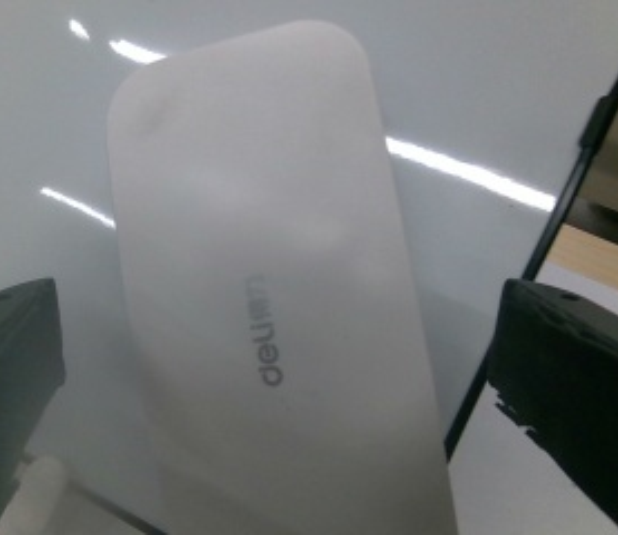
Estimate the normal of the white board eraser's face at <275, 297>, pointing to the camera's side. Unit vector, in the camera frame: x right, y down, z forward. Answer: [-0.04, -0.04, -1.00]
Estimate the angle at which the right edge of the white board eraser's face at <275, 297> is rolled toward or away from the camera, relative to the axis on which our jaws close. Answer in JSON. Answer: {"direction": "toward", "degrees": 11}
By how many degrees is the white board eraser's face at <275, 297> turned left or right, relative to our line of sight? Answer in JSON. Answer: {"direction": "left", "degrees": 6}
